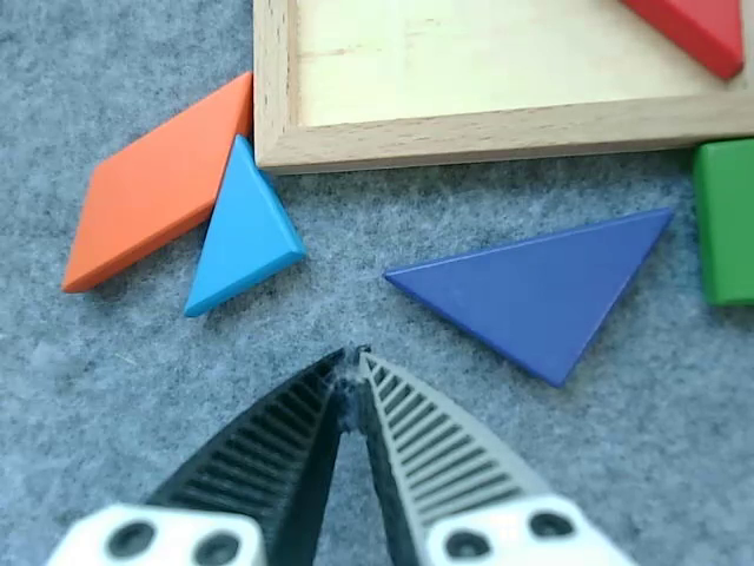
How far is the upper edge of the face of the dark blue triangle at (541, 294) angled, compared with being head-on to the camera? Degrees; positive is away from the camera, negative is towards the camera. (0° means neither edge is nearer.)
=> 3
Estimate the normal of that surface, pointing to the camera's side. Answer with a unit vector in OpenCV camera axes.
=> [-0.17, -0.07, -0.98]
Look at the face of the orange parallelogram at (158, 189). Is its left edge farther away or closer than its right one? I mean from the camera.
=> Farther away
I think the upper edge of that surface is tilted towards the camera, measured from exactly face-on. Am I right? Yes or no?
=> No
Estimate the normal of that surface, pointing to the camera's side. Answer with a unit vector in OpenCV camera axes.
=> [-0.18, -0.07, -0.98]
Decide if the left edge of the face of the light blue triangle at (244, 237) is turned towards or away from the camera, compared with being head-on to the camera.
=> Away from the camera
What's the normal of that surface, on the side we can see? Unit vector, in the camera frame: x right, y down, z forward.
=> [-0.17, -0.06, -0.98]
